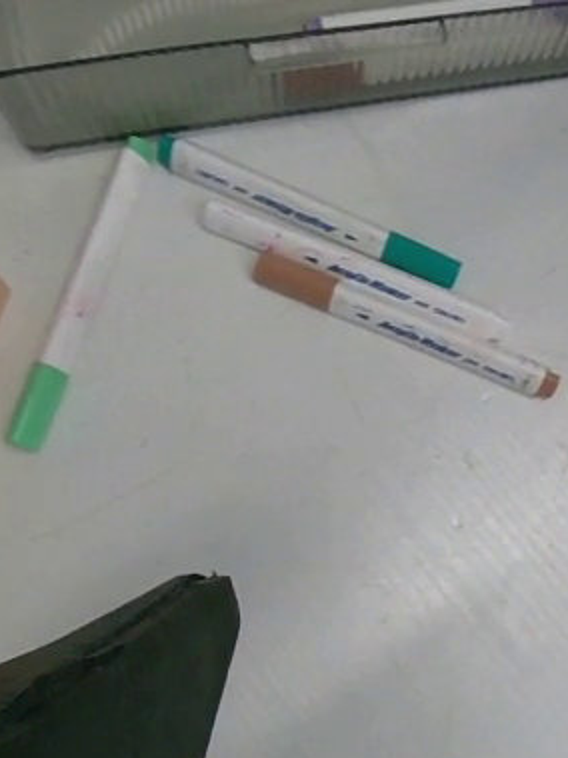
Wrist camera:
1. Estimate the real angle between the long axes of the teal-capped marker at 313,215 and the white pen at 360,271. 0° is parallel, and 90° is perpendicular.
1°
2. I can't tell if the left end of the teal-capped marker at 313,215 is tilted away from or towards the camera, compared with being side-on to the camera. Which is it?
away
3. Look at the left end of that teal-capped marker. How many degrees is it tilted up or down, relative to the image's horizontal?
up by 23°
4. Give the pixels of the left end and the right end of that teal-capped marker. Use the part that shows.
155,148 and 457,277
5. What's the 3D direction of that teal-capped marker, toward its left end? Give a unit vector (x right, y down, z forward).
[-0.91, -0.37, 0.16]
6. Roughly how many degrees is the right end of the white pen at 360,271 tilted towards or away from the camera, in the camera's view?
towards by 9°
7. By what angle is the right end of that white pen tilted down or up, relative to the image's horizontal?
down by 22°
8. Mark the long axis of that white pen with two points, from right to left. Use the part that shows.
506,331 and 203,207
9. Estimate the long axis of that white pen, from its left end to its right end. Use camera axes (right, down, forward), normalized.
[0.92, 0.36, -0.18]
